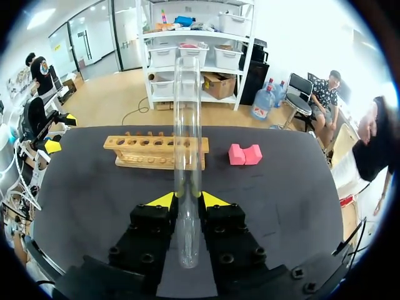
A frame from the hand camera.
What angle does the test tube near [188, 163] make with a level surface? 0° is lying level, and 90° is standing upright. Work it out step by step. Ends: lower [189, 267]; upper [188, 57]
Axis, upper to lower (right, down, forward): (0.00, 1.00, -0.02)
Up: (0.09, -0.58, -0.81)
Result: 34°
